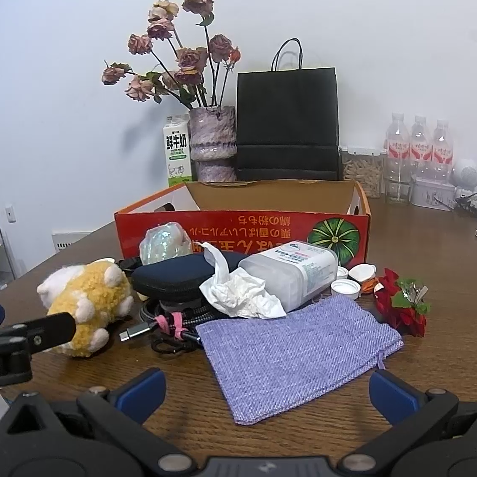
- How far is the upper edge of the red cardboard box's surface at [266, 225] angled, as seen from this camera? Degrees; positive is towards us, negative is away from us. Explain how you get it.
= Normal (right, down, forward): [-0.29, 0.37, -0.88]
Result: 20
